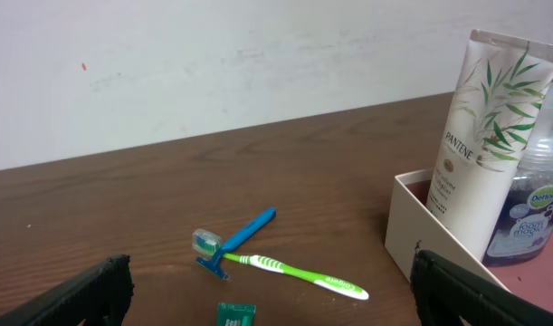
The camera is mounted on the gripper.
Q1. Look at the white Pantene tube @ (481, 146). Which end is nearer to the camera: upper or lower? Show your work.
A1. Ends: lower (450, 249); upper (517, 28)
Axis, upper to lower (right, down, forward): (-0.02, 0.93, 0.38)
Result: upper

